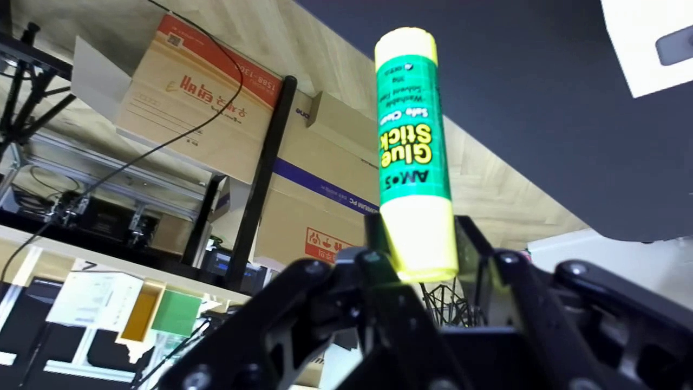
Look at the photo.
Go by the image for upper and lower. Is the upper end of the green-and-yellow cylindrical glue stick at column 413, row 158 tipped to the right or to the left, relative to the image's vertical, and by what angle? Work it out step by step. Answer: Ends: upper column 399, row 28; lower column 426, row 281
Result: 6° left
